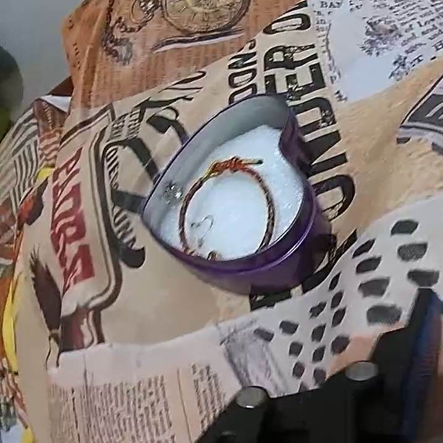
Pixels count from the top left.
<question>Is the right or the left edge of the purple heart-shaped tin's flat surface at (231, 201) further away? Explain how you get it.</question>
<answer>Normal (right, down, forward): (-0.48, -0.49, -0.73)
Result: The left edge</answer>
